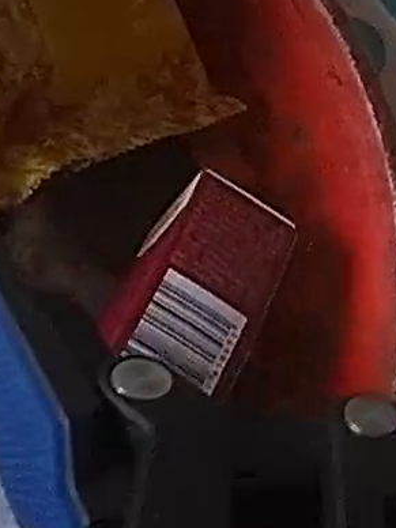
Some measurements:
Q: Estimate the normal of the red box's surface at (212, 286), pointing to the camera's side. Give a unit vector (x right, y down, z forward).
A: (0.43, -0.38, -0.82)
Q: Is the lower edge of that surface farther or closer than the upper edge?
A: Closer.
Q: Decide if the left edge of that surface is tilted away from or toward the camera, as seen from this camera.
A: Toward.
